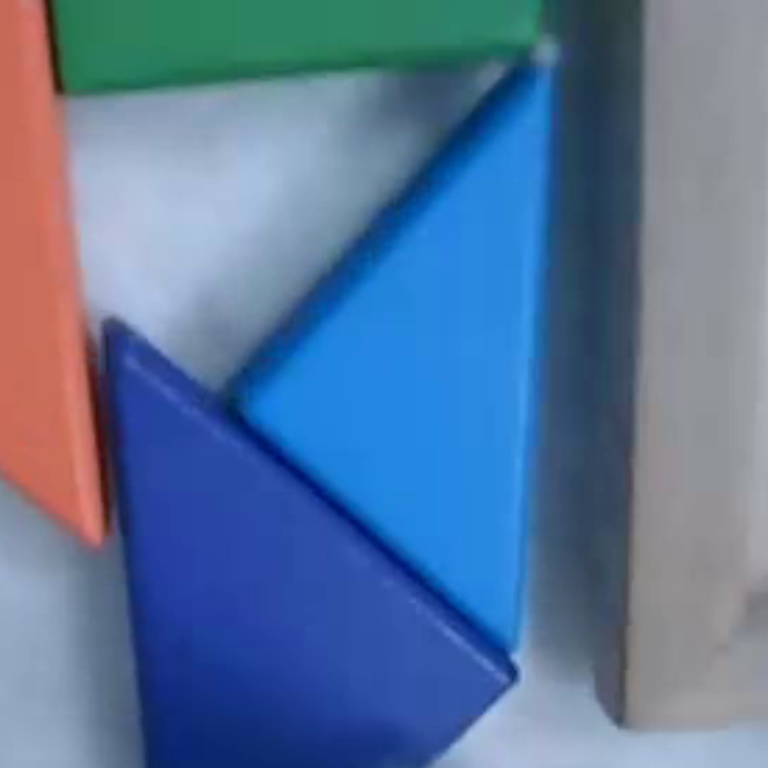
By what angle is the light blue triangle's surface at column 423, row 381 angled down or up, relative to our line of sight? 11° down
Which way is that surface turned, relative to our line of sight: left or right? right
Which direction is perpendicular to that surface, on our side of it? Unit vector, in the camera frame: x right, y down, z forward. [0.16, 0.19, -0.97]
